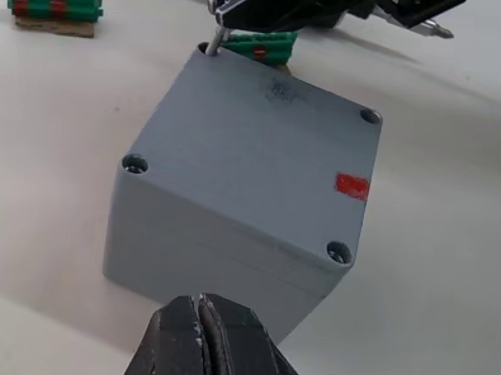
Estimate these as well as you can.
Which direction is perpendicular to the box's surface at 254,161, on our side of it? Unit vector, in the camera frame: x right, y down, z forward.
[0.33, -0.66, -0.68]

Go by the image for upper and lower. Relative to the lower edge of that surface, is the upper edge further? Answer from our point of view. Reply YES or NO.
YES

